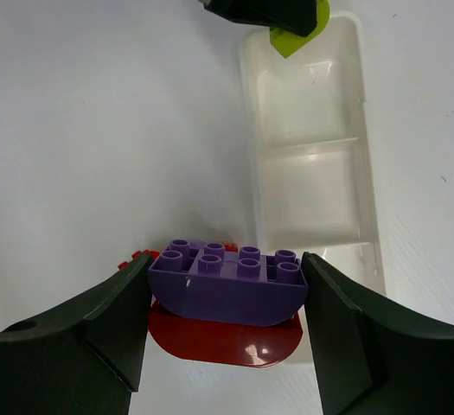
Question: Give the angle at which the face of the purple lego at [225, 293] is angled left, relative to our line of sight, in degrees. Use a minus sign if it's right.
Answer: 6

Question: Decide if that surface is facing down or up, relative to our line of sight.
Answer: down

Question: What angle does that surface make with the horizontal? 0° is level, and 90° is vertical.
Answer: 18°

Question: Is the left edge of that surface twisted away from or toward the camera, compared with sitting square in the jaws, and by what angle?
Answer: 4° away

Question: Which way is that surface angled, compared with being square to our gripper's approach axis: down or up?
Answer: up

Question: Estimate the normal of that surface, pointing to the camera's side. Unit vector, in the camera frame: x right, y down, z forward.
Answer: x=-0.08, y=0.24, z=-0.97

